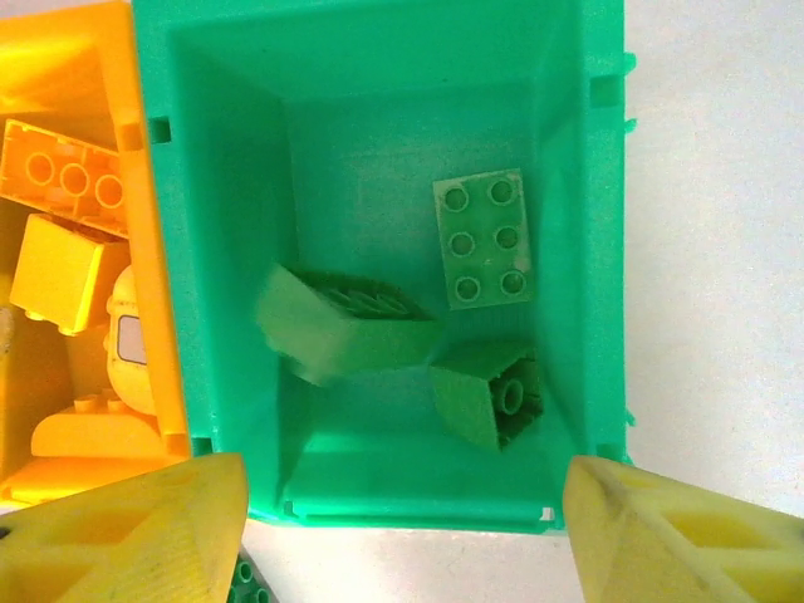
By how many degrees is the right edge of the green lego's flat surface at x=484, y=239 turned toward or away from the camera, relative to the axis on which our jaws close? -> 10 deg toward
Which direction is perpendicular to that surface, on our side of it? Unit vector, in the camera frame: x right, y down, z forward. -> (-0.18, 0.16, -0.97)
